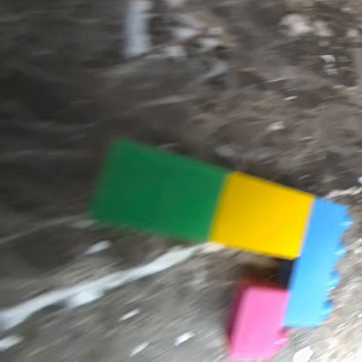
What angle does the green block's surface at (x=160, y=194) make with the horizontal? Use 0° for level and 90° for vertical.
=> 2°
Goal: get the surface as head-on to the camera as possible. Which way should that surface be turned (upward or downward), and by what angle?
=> turn it 1° downward
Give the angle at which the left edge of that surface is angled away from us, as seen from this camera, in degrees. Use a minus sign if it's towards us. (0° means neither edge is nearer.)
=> 4
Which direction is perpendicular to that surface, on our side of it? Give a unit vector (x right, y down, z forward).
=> (-0.04, -0.04, -1.00)
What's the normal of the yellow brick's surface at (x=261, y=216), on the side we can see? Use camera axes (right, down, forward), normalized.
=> (-0.05, -0.05, -1.00)
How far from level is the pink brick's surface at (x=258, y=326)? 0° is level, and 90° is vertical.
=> 4°
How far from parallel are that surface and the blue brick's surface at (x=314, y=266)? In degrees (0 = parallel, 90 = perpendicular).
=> 3°
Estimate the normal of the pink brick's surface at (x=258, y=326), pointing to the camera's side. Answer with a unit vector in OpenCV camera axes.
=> (-0.10, -0.07, -0.99)
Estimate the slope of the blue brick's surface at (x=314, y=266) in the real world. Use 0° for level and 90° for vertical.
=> 1°
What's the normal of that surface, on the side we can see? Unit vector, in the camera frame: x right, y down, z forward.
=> (-0.05, -0.06, -1.00)
